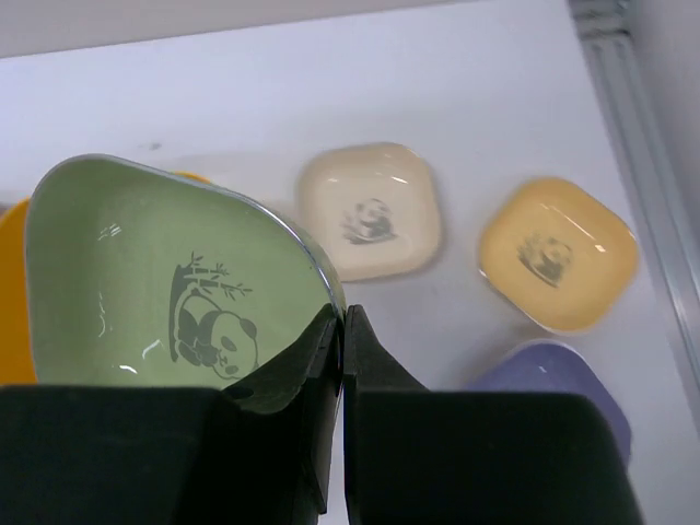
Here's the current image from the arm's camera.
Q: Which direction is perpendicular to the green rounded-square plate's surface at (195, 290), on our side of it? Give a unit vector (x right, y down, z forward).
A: x=-0.19, y=0.21, z=-0.96
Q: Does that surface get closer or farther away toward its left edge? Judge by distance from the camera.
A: Farther away.
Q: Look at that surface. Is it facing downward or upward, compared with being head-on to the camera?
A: Down.
